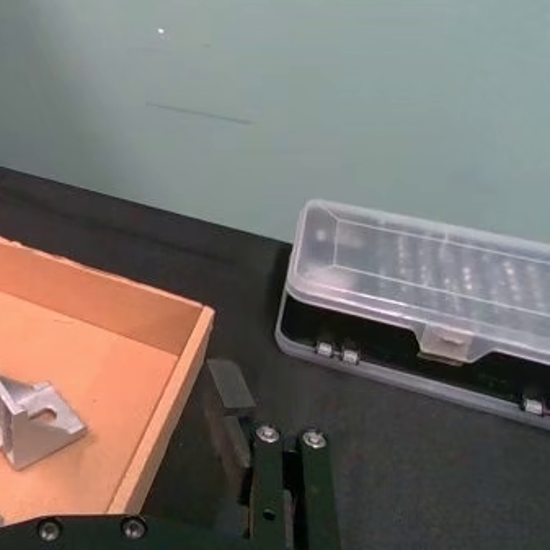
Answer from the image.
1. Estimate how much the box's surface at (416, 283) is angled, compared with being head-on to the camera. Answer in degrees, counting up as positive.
50
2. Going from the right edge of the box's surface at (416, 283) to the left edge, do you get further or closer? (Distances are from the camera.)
Closer.
